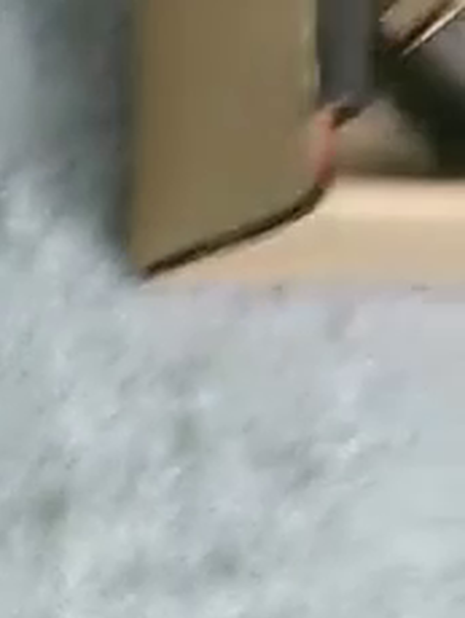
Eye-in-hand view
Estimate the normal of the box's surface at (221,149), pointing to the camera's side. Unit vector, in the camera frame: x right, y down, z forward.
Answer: [-0.84, -0.06, -0.54]
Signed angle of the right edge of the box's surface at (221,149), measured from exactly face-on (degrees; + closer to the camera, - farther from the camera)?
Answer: 58
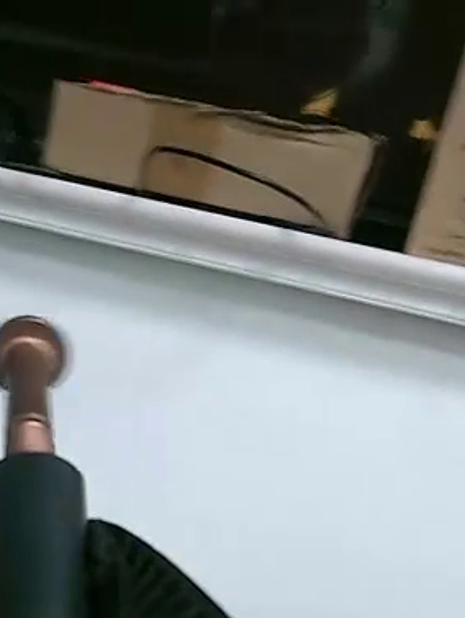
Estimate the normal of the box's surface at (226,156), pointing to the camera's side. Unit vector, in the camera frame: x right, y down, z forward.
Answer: [-0.02, 0.00, -1.00]
